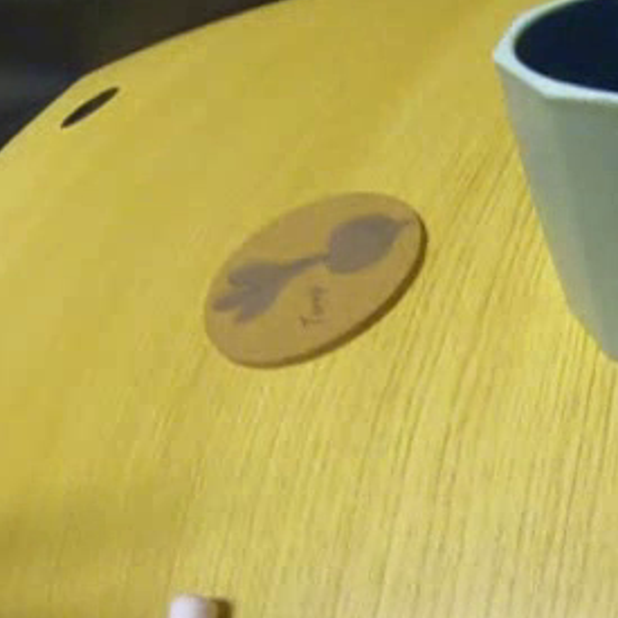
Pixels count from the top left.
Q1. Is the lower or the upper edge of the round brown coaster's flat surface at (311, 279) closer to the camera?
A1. the lower edge

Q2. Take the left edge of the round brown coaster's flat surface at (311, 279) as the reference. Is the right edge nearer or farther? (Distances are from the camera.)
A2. nearer

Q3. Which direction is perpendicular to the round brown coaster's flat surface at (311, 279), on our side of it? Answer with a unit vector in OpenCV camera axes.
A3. [-0.51, -0.57, -0.65]

